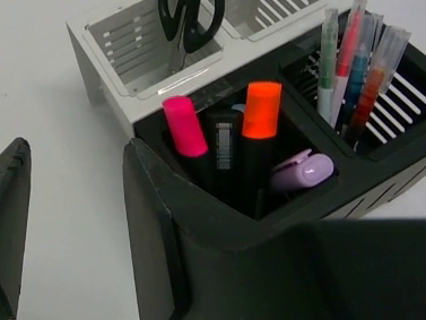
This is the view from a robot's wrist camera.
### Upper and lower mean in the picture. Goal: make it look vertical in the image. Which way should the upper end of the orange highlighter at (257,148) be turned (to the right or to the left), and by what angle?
turn it to the left by 8 degrees

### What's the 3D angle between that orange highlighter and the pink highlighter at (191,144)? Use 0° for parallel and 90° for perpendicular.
23 degrees

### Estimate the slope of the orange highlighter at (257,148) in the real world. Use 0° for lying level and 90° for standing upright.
49 degrees

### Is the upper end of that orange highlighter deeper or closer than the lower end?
closer

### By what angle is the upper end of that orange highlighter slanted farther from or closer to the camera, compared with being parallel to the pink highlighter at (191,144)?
farther from the camera by 5 degrees

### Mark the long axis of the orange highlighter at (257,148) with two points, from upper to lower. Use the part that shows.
(267,81) and (247,216)

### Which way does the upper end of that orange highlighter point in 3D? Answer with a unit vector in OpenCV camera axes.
[0.12, -0.90, -0.42]

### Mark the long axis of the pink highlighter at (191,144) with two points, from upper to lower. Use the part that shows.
(174,96) and (208,193)

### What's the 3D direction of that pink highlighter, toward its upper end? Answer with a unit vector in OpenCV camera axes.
[-0.27, -0.85, -0.45]

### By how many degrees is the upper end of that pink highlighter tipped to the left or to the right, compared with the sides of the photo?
to the left by 19 degrees

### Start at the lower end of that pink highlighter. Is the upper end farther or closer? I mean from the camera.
closer

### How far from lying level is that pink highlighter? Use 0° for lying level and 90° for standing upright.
47 degrees

